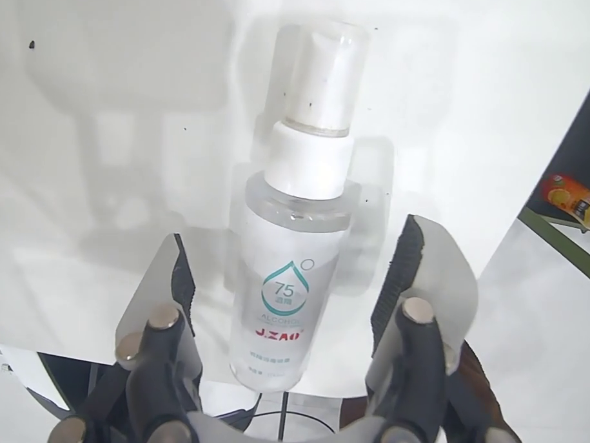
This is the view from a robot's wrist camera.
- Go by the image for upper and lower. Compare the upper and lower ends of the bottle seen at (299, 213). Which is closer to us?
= Upper.
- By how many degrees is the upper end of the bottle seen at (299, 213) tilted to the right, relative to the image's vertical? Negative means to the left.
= 12
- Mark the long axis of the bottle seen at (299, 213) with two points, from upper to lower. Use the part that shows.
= (339, 22) and (262, 392)
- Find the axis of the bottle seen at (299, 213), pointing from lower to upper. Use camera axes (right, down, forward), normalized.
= x=0.20, y=-0.95, z=-0.25
